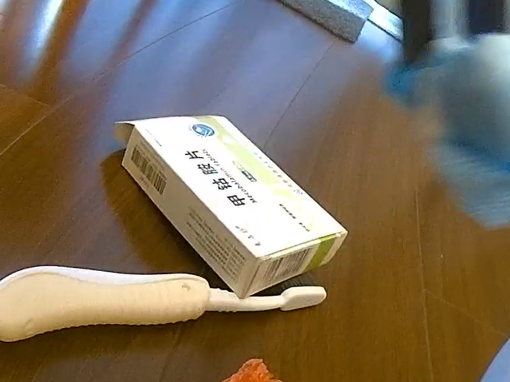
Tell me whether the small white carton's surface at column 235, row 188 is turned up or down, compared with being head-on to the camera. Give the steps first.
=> Normal (right, down, forward): x=0.36, y=-0.80, z=-0.48
Result: Up
